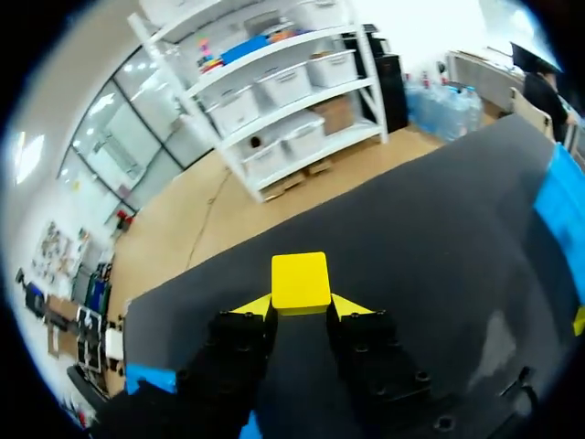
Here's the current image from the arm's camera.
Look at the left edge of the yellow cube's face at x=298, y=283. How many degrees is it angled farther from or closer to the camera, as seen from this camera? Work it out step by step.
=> Normal (right, down, forward): [-0.09, -0.49, -0.87]
Result: farther by 4 deg
